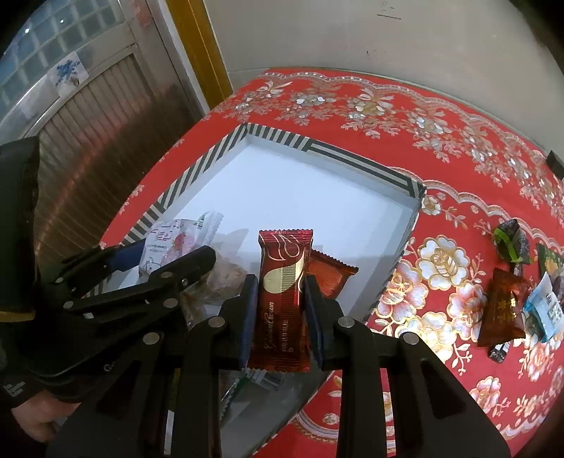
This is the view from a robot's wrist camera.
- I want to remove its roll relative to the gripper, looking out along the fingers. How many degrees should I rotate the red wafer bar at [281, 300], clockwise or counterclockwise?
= turn it counterclockwise by 2°
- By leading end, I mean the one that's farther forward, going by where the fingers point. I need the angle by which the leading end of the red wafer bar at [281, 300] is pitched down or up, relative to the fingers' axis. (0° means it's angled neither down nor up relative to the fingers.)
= up by 49°
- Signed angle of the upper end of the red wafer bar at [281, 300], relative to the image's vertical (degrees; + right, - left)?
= 2
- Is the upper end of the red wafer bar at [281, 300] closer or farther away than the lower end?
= farther away
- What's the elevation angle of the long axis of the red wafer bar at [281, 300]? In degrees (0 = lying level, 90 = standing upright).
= 3°
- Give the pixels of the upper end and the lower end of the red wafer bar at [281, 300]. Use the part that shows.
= [283, 229] and [279, 371]
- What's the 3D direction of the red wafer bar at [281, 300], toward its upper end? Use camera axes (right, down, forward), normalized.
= [0.03, -0.89, 0.45]
